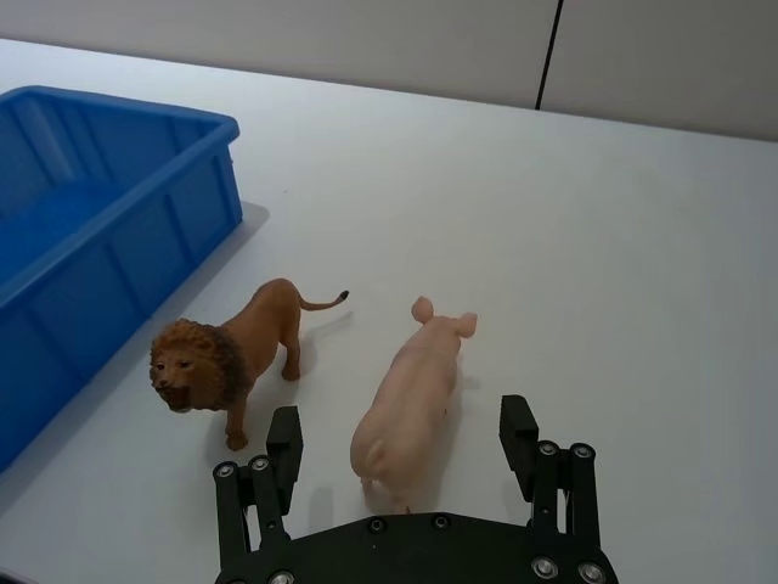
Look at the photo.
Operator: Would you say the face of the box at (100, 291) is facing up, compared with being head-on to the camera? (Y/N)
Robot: N
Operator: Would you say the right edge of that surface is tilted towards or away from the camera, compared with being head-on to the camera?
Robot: Away.
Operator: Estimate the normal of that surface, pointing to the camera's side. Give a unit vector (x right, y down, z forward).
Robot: x=0.95, y=0.29, z=-0.15
